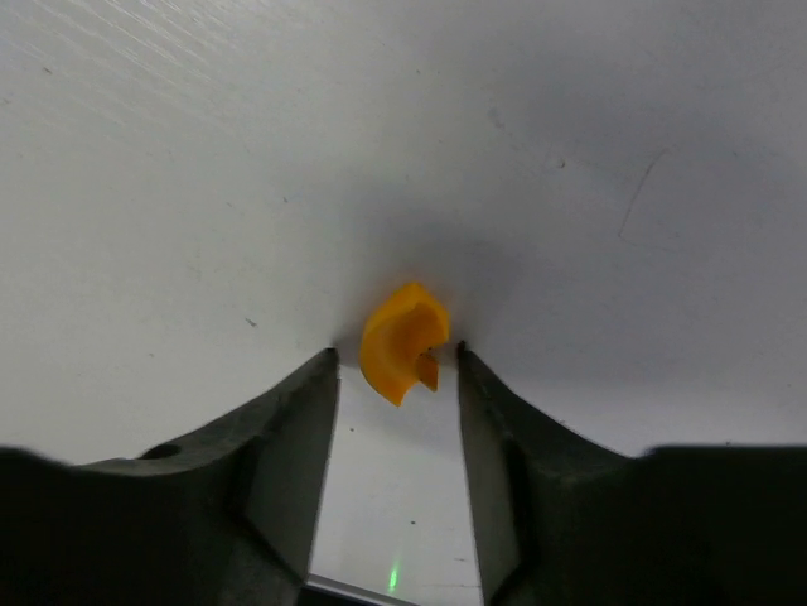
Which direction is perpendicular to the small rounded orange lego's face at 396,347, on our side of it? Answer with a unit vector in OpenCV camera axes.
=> (-0.06, 0.62, -0.78)
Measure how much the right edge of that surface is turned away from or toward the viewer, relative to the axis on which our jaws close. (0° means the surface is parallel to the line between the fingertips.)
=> toward by 2 degrees
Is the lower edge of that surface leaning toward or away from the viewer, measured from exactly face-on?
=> away
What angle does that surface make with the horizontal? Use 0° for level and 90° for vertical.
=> 6 degrees
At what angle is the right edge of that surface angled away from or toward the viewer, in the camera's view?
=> toward by 6 degrees
